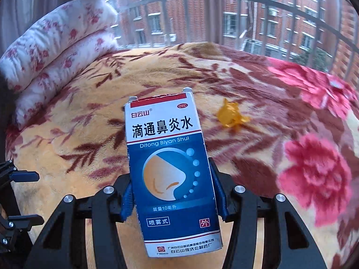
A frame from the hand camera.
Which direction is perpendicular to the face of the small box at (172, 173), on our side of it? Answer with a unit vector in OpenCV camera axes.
x=0.01, y=-0.30, z=-0.95

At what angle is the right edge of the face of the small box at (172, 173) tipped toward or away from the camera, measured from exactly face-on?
2° toward the camera

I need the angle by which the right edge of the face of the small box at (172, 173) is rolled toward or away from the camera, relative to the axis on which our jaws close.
1° toward the camera

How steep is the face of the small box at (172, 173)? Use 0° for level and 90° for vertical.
20°

